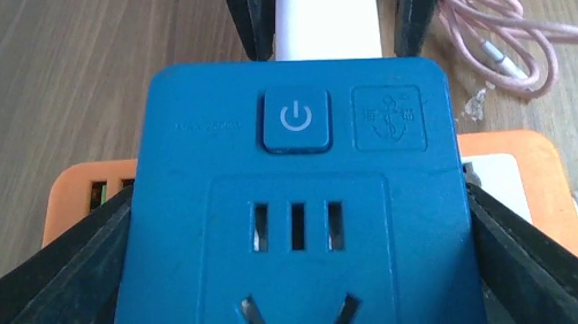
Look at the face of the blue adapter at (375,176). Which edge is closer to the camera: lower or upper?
lower
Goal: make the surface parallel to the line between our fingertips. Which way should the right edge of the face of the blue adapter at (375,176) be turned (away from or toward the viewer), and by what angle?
turn it away from the viewer by 3 degrees
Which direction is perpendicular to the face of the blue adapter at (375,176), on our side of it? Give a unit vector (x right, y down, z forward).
(-0.08, -0.21, -0.97)
